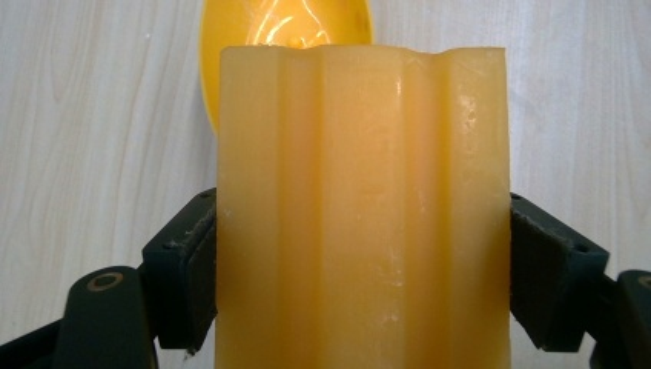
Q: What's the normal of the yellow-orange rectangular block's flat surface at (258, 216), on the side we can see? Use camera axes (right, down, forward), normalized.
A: x=0.00, y=-0.01, z=-1.00
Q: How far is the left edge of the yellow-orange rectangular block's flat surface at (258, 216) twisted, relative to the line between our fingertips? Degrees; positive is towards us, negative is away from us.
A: 0
